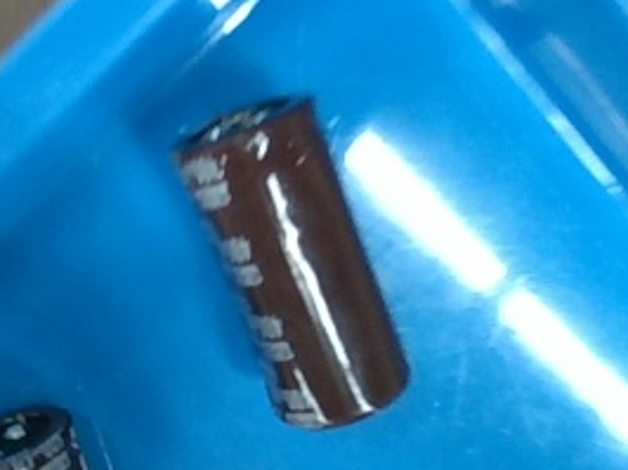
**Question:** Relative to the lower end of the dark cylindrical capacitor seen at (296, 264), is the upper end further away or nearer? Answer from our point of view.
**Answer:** nearer

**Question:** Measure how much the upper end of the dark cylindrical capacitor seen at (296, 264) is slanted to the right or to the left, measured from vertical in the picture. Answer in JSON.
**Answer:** {"direction": "left", "degrees": 20}

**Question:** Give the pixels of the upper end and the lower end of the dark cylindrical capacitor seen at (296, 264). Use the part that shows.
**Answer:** (241, 110) and (352, 421)

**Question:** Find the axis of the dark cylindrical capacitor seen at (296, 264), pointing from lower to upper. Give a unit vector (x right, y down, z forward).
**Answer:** [-0.31, -0.91, -0.28]

